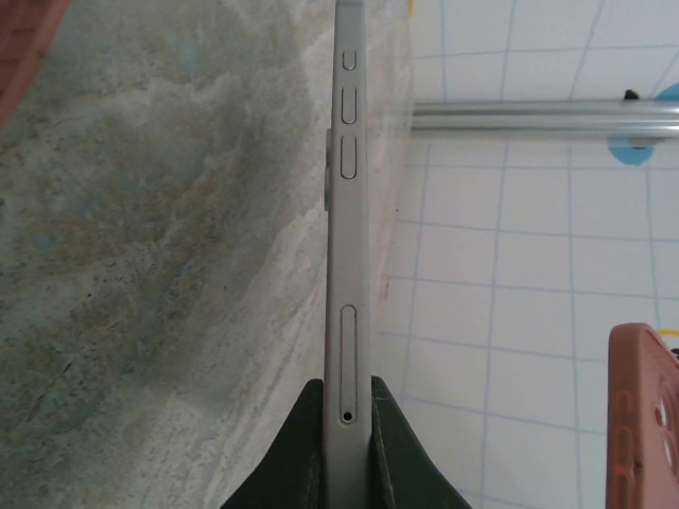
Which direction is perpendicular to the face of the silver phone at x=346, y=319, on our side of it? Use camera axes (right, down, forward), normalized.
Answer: [0.09, -0.37, -0.92]
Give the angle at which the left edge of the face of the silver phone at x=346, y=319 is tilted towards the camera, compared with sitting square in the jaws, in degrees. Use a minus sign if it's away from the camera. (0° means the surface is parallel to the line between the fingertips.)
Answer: 6
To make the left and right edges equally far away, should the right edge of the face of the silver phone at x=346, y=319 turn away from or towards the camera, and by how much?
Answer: Turn it 6 degrees towards the camera
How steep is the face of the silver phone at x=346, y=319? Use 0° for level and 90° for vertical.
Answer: 72 degrees
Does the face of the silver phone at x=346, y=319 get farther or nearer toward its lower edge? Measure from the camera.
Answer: Nearer
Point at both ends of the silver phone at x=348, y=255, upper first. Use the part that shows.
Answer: x=351, y=0 and x=345, y=508
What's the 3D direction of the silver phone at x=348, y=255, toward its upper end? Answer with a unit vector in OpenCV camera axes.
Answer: [0.02, -0.93, 0.37]
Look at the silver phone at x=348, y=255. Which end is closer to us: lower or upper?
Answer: Lower
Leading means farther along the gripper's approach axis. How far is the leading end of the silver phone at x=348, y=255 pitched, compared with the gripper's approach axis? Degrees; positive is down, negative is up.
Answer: -41
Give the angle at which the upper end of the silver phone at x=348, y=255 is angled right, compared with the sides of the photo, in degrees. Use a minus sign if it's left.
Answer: 1
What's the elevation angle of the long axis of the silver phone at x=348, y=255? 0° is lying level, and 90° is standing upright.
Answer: 9 degrees
